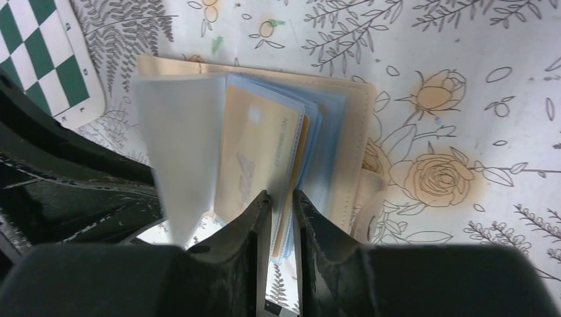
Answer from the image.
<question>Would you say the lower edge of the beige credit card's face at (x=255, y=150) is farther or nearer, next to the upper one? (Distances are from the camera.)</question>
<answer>Farther.</answer>
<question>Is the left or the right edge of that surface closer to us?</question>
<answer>Right.</answer>
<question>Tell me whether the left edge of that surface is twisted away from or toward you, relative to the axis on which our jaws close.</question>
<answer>Away.</answer>
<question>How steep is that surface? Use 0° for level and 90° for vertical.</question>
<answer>9°.</answer>
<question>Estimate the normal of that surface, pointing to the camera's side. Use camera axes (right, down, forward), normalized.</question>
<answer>[-0.59, 0.15, -0.79]</answer>
